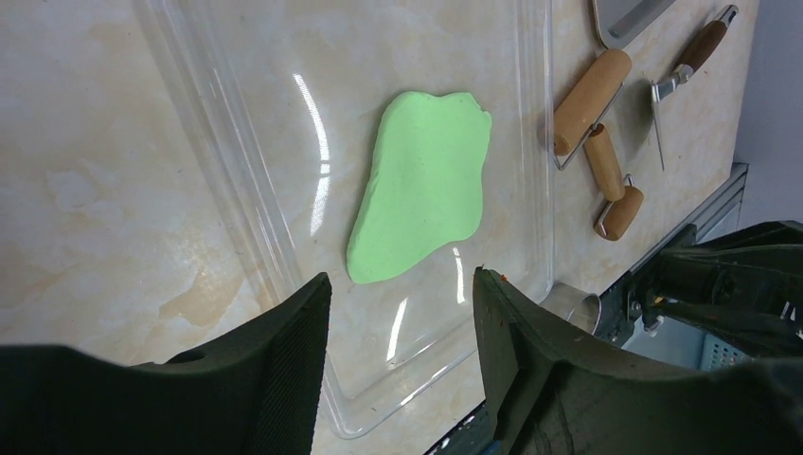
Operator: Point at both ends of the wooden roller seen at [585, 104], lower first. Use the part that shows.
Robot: [553, 153] and [620, 50]
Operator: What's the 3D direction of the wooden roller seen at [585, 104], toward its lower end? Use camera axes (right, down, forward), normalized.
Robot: (-0.57, 0.79, -0.22)
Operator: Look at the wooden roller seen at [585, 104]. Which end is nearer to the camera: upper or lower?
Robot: Lower
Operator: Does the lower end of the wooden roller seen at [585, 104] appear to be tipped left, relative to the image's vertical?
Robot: Yes
